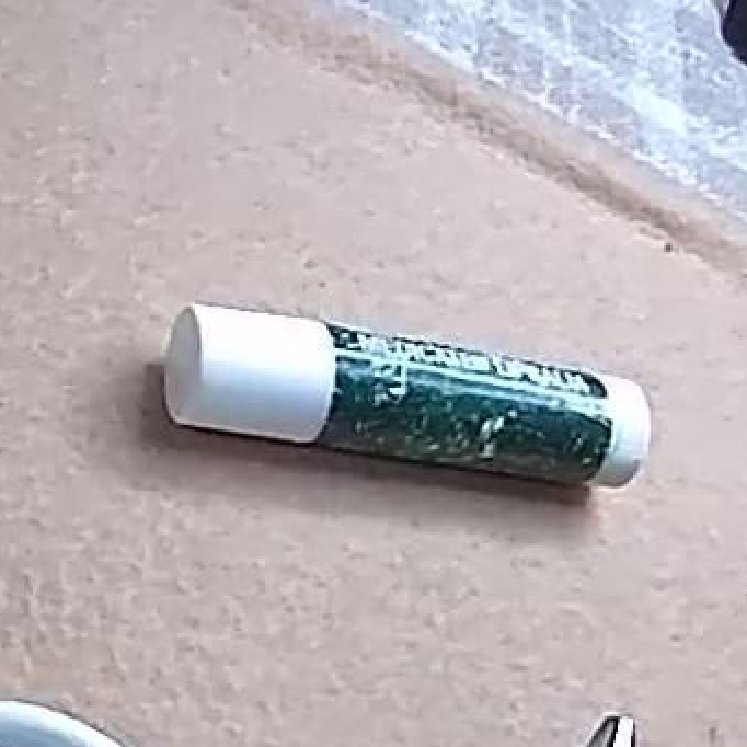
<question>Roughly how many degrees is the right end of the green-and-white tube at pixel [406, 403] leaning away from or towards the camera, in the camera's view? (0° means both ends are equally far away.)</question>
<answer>28° away</answer>
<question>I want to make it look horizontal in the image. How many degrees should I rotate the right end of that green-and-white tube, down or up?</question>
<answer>turn it 10° up</answer>
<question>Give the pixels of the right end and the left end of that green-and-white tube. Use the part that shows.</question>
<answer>[648, 448] and [161, 364]</answer>
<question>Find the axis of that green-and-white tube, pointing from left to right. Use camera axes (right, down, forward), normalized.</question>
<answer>(0.89, 0.14, 0.43)</answer>
